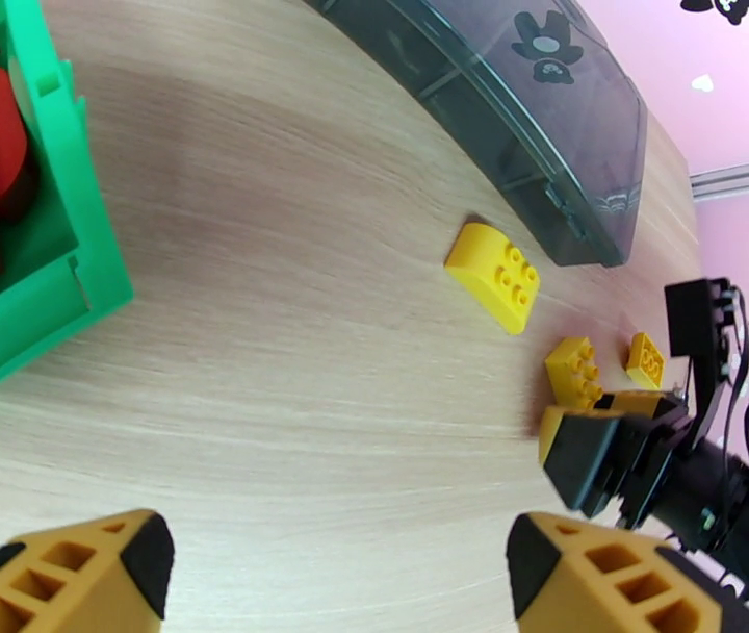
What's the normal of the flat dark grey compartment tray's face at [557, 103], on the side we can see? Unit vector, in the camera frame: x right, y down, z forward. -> [0.51, -0.03, -0.86]
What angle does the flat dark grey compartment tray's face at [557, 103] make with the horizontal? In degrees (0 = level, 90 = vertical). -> 1 degree
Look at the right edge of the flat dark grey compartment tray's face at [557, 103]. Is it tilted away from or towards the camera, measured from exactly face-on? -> away
